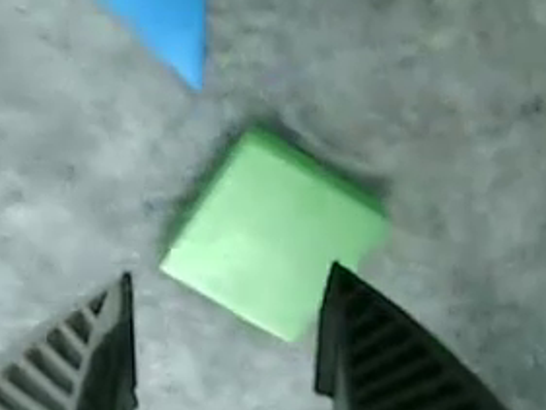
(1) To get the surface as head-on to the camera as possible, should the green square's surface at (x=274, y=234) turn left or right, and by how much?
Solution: turn it left by 3°
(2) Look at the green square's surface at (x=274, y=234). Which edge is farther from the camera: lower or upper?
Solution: the lower edge
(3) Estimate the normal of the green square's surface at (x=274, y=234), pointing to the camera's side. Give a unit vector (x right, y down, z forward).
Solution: x=0.05, y=0.27, z=-0.96
